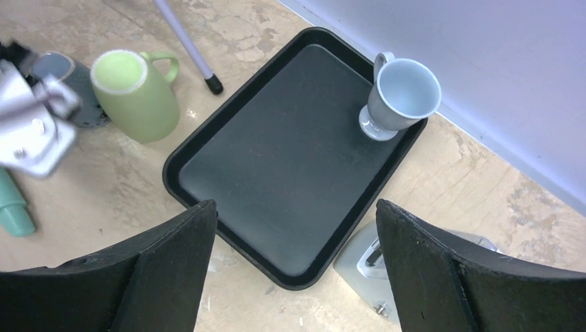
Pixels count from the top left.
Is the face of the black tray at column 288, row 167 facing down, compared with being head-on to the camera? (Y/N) N
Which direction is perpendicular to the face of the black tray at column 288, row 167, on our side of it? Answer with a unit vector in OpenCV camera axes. (0.13, -0.30, -0.94)
